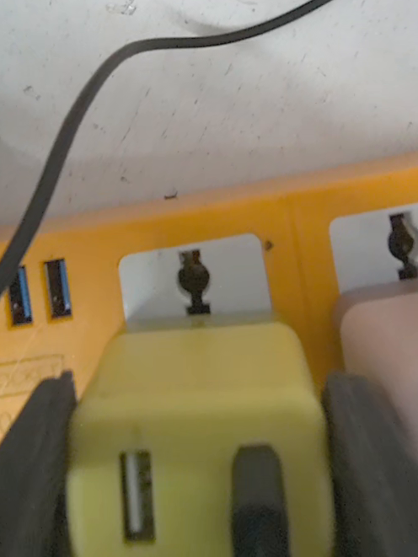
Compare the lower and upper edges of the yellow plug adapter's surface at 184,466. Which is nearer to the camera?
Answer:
upper
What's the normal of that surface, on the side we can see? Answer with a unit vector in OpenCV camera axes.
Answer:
[0.04, 0.17, -0.98]
